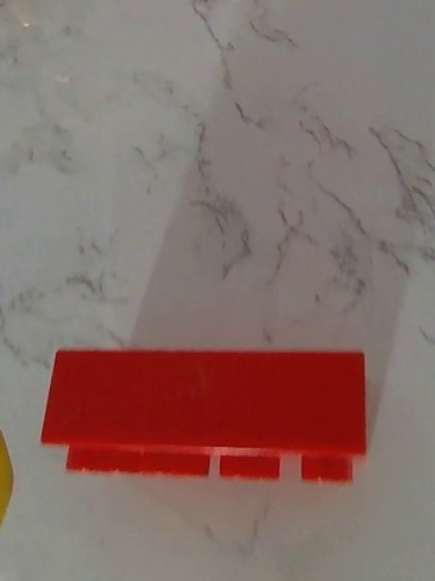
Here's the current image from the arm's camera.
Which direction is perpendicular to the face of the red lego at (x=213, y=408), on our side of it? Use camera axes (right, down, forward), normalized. x=-0.25, y=-0.36, z=-0.90
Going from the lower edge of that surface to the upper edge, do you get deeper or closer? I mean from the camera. Deeper
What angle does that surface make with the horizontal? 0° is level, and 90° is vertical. 3 degrees
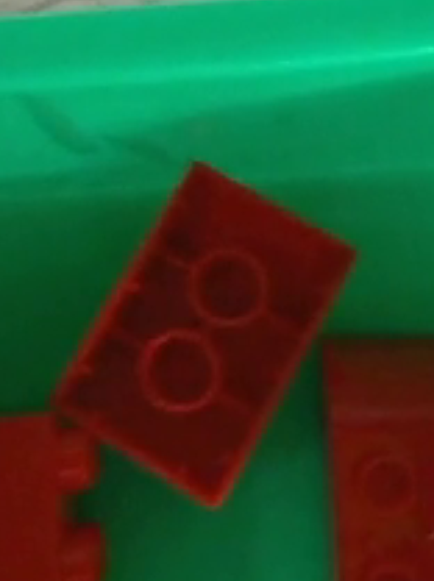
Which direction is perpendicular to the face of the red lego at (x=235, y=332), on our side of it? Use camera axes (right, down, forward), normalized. x=0.10, y=0.01, z=-1.00
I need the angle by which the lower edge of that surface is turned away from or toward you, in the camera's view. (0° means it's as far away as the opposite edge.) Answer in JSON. {"direction": "away", "degrees": 3}
